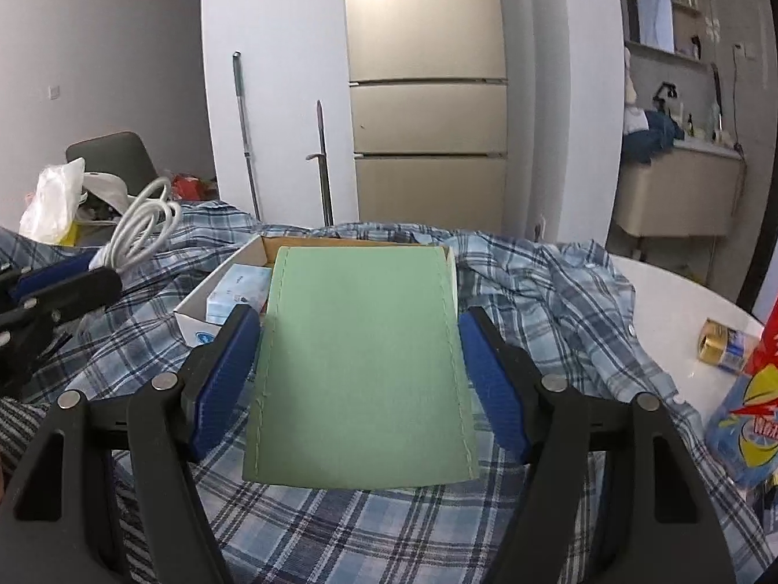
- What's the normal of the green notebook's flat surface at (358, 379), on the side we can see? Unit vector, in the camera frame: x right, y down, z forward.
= (0.12, -0.55, -0.83)
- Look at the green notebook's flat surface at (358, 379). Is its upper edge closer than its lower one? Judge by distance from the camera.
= No
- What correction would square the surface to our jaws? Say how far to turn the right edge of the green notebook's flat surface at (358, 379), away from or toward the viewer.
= Turn it toward the viewer by 3°
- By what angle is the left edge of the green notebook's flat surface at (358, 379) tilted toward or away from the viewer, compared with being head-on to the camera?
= Toward the viewer by 3°
